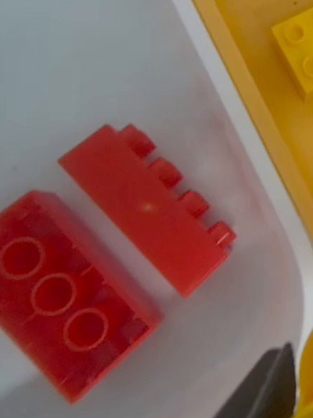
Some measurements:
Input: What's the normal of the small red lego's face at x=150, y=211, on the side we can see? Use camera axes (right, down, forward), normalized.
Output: x=-0.20, y=-0.01, z=-0.98
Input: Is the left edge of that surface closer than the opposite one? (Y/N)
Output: N
